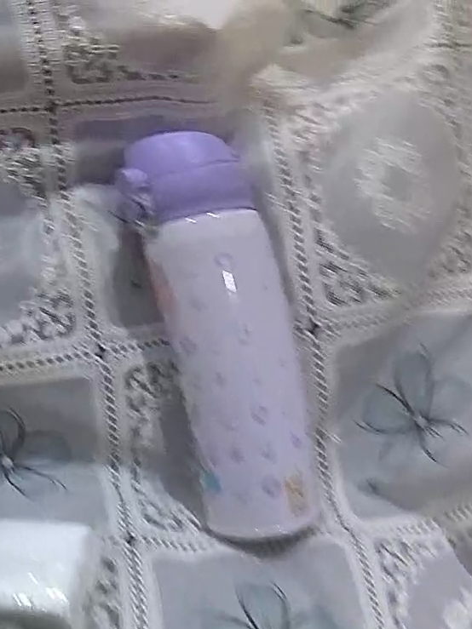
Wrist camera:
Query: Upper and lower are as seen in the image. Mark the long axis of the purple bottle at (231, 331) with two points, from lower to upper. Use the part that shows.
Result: (267, 539) and (167, 132)
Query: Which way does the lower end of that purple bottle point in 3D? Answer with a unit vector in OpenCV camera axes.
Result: [0.21, 0.98, 0.02]
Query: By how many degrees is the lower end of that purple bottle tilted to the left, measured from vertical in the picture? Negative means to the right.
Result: -14
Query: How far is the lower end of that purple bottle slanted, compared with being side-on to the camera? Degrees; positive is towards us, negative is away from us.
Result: -3
